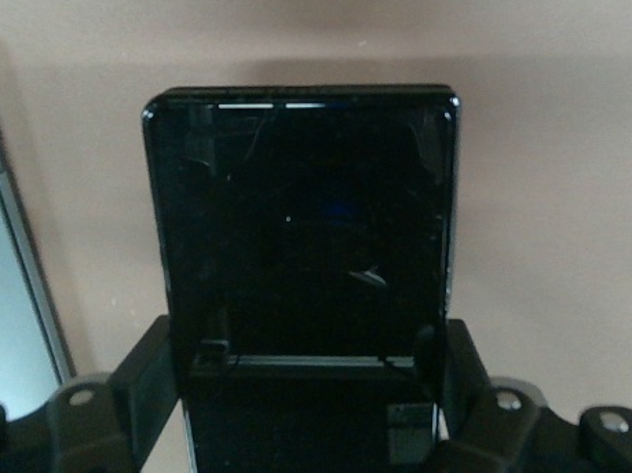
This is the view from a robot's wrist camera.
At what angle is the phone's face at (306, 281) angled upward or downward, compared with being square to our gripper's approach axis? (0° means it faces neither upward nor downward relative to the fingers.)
9 degrees downward

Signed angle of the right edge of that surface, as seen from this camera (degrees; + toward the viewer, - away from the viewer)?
8

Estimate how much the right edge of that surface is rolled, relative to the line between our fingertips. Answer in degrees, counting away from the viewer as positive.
-3

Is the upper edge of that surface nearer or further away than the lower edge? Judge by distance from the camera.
Nearer

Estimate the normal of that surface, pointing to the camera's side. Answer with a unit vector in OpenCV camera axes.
x=-0.10, y=0.43, z=-0.90

